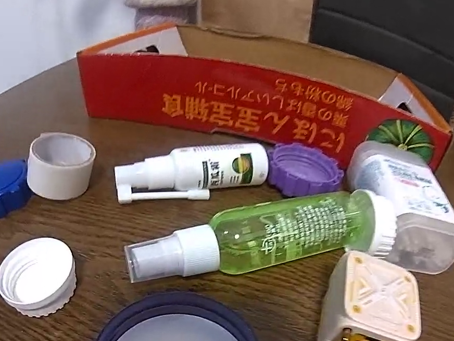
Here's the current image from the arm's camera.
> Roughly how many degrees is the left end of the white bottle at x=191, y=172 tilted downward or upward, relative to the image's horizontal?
Down by 10°.
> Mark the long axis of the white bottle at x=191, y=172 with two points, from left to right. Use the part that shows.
x=116, y=188 and x=268, y=160
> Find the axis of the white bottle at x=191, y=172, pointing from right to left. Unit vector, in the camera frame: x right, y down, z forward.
(-0.97, 0.16, -0.20)
